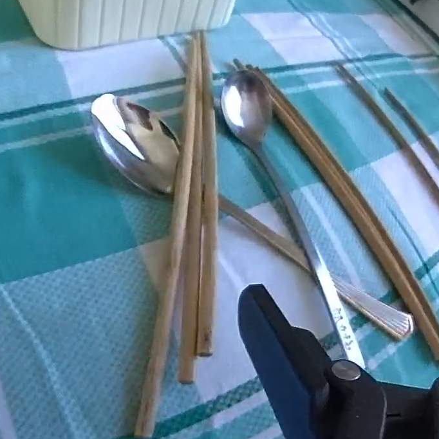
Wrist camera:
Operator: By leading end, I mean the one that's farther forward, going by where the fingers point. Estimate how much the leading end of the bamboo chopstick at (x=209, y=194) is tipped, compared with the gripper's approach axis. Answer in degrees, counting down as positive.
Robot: -40
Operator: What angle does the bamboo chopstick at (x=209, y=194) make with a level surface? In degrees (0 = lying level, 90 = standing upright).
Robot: 0 degrees
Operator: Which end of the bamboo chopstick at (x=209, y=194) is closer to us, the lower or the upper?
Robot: Lower
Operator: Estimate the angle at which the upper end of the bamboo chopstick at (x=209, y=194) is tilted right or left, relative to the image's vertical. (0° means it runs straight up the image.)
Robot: 0 degrees
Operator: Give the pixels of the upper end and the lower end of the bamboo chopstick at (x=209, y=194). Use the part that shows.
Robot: (x=202, y=31) and (x=205, y=356)
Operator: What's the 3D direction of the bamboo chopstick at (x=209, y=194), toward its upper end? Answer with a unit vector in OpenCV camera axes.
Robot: (-0.01, -0.86, 0.52)
